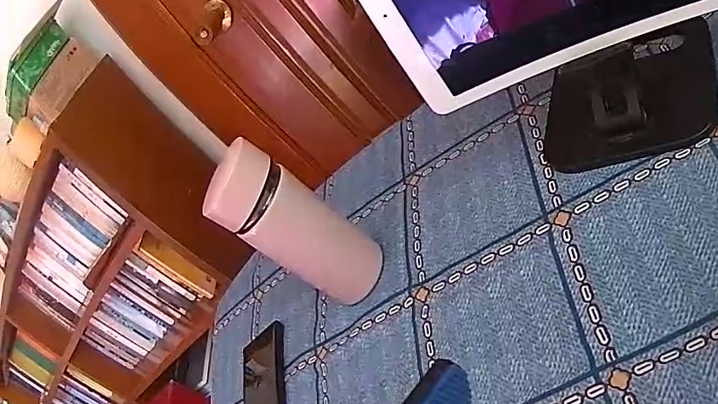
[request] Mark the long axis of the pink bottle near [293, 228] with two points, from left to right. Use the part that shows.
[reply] [215, 165] and [375, 287]
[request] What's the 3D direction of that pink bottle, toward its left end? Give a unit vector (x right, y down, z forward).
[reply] x=-0.67, y=-0.54, z=-0.51
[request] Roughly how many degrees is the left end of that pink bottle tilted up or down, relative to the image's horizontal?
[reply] Up by 37°
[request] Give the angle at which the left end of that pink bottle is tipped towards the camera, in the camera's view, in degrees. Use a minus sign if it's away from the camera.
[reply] 27
